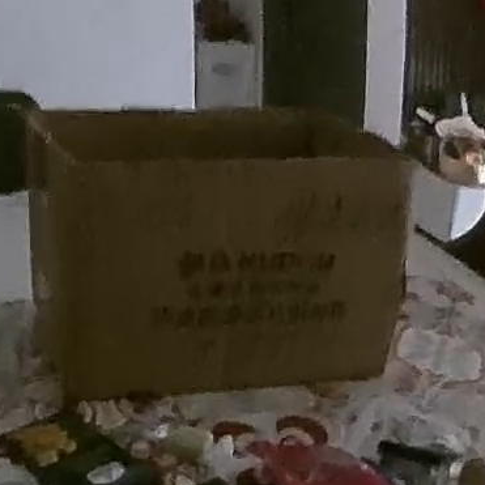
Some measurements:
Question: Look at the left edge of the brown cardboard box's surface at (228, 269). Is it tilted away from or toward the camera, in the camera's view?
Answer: Toward

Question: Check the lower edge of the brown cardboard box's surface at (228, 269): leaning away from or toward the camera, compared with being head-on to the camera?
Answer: Away

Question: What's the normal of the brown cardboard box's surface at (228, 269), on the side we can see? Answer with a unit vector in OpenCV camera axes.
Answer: (0.34, 0.36, -0.87)

